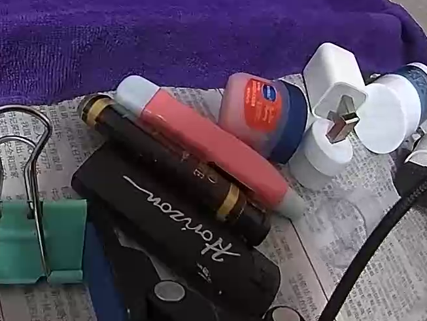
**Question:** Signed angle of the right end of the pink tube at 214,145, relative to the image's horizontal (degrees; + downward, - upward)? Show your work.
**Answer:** Ends: right 304,211; left 121,82
Result: 35

